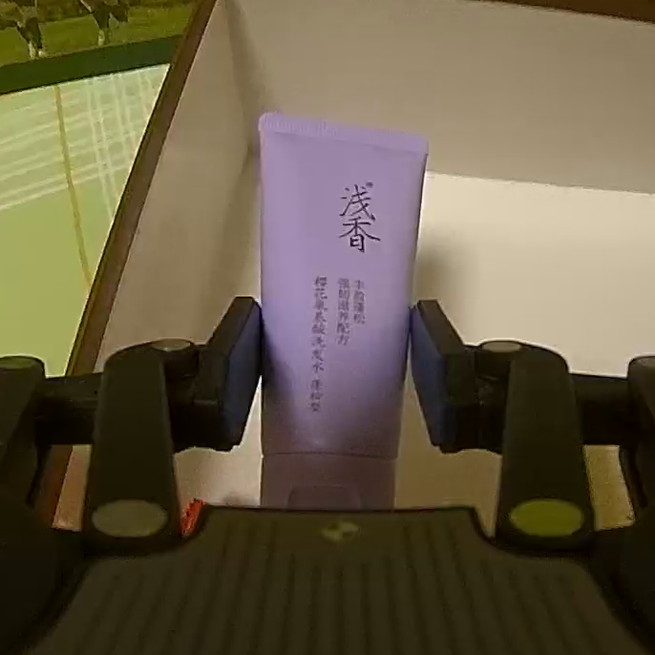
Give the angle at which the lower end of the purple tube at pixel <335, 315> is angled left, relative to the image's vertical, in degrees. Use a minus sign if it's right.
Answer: 3
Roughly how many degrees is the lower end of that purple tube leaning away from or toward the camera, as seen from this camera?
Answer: 5° away from the camera.
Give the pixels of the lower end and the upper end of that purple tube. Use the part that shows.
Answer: <323, 511> and <346, 119>
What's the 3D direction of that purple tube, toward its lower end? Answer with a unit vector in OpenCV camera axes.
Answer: [-0.06, 0.99, 0.10]
